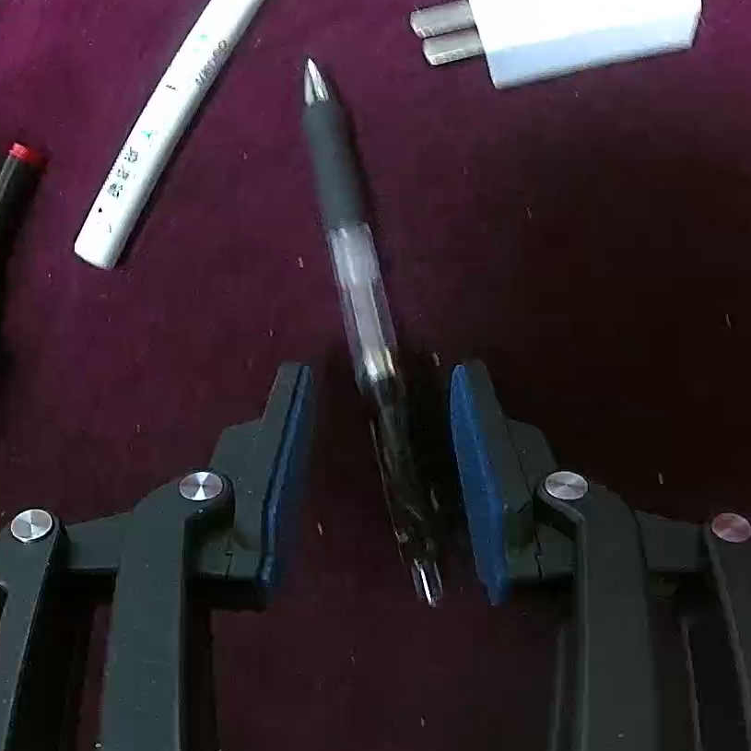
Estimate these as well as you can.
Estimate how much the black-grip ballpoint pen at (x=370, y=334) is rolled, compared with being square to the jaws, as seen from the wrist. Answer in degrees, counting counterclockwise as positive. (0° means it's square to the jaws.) 15
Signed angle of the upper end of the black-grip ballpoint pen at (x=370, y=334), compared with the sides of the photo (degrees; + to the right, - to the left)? -13
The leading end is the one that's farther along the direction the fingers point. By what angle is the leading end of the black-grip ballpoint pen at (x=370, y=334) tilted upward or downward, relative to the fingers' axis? 57° upward
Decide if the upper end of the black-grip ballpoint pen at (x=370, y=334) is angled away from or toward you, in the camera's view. away from me
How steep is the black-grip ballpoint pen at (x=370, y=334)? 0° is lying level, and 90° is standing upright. 1°
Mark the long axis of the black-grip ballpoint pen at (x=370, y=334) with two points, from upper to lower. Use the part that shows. (x=311, y=59) and (x=433, y=605)
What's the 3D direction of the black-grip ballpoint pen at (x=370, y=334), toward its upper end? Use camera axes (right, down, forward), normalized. x=-0.22, y=-0.97, z=0.07
